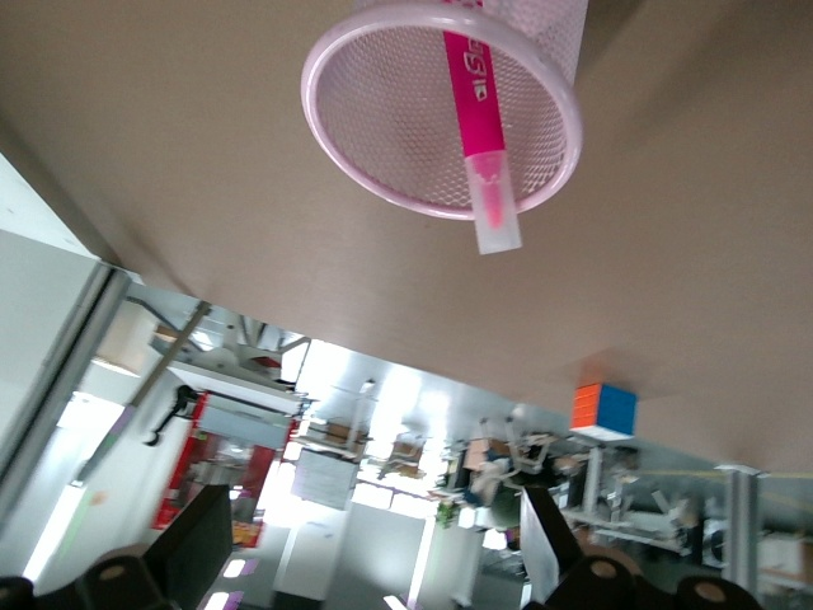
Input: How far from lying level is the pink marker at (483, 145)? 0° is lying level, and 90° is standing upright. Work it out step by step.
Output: Ends: upper (464, 27); lower (500, 251)
Axis, lower to upper (right, down, forward): [-0.20, -0.96, -0.19]
Up: [-0.24, 0.90, -0.35]
Result: 49°.
